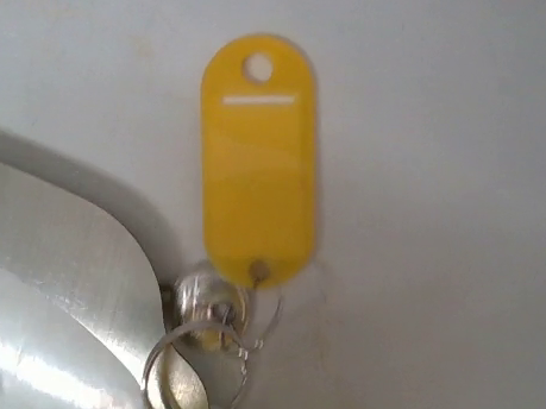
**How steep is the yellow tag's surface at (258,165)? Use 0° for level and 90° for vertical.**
2°

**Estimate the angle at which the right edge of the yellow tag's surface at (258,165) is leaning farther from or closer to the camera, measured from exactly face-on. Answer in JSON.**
{"direction": "farther", "degrees": 1}

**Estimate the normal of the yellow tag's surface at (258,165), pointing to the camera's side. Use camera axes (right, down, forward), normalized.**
x=0.04, y=-0.05, z=-1.00

